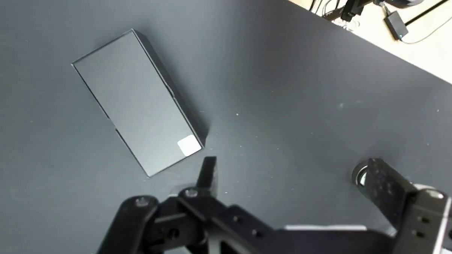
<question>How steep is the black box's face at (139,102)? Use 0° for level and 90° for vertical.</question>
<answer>1°.</answer>
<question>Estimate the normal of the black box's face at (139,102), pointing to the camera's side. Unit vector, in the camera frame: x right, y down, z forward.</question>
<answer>(0.05, 0.18, -0.98)</answer>
